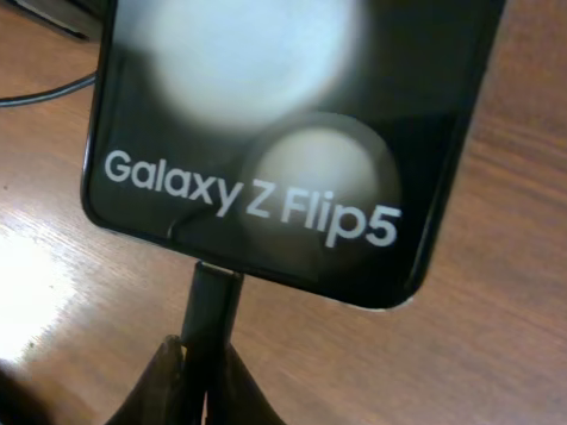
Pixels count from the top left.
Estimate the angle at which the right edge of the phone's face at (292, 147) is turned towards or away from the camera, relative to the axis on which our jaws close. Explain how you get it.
Normal (right, down, forward): (-0.15, 0.02, -0.99)
Line between the fingertips: (0.98, 0.01, 0.20)
Result: towards the camera by 20 deg

